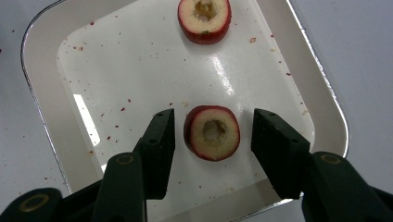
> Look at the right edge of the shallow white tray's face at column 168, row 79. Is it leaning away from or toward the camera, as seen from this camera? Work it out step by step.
Normal (right, down, forward): (-0.08, -0.04, -1.00)
Result: toward
